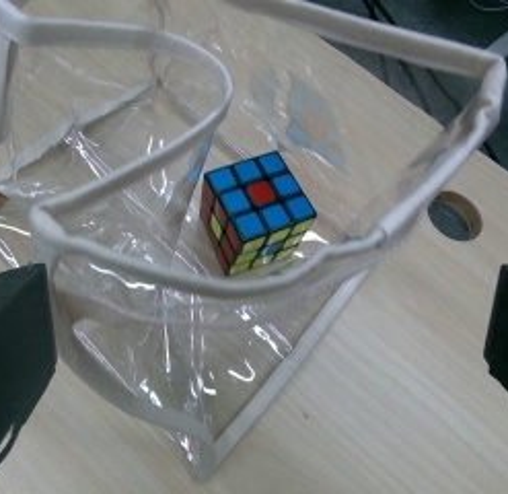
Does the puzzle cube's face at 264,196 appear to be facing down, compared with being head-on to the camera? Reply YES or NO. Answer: NO
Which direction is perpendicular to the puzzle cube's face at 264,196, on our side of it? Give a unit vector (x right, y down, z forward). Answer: (0.01, -0.41, -0.91)
